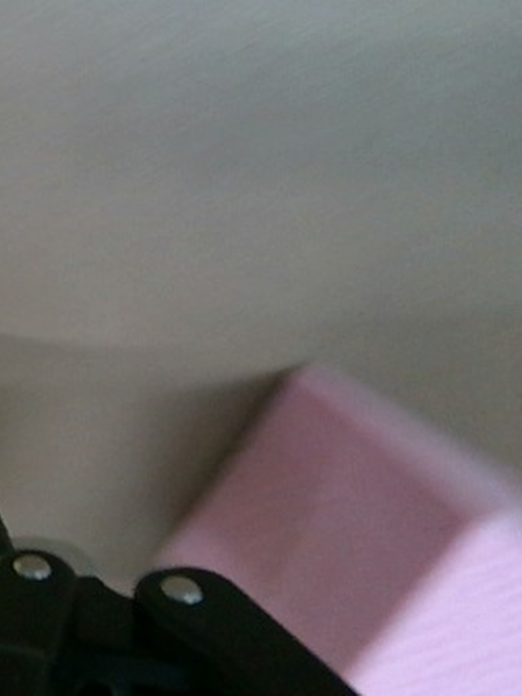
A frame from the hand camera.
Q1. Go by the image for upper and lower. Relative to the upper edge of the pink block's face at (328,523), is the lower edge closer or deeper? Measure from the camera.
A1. Closer

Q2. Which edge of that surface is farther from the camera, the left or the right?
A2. The left edge

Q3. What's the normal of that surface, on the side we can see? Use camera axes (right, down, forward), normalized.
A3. x=-0.71, y=-0.46, z=-0.52

